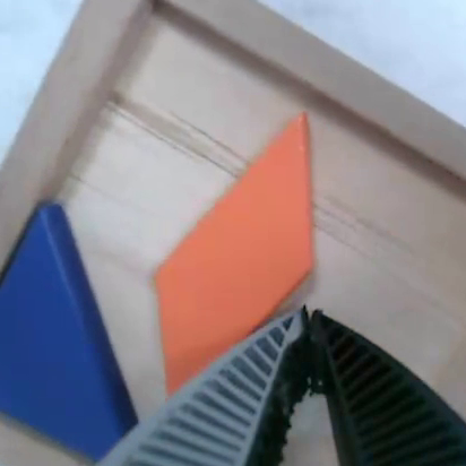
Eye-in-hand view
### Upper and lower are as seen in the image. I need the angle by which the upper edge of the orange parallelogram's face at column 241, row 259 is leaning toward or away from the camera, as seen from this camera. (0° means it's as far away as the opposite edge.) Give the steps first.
Normal (right, down, forward): [-0.23, 0.13, -0.96]
Result: 11° toward the camera

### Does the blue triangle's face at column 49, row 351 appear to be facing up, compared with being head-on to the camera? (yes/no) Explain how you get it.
Normal (right, down, forward): [-0.25, 0.15, -0.96]
Result: No

